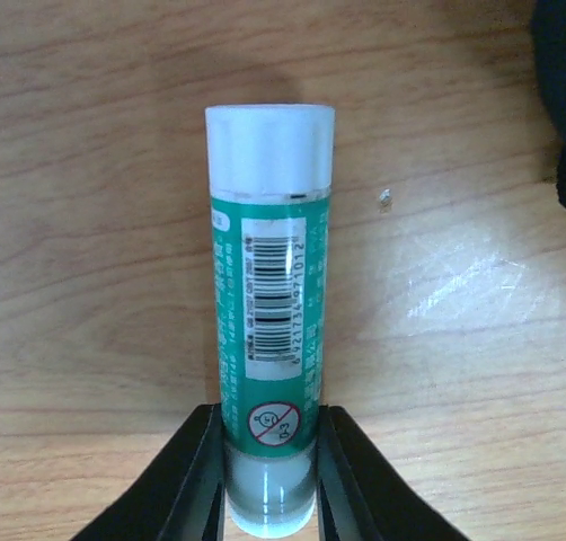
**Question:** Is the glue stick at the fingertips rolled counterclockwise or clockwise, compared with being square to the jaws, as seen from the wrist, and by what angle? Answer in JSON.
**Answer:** {"direction": "CW", "degrees": 1}

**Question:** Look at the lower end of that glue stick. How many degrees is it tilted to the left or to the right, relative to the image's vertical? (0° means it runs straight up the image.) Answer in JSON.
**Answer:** {"direction": "left", "degrees": 1}

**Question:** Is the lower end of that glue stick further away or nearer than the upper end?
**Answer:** Further away.

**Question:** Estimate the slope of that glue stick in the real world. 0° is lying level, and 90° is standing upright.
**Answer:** 2°.

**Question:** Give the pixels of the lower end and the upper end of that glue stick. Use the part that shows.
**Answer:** [267, 538] and [272, 103]

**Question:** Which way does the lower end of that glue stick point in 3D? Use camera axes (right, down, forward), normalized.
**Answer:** (-0.02, 0.94, 0.34)

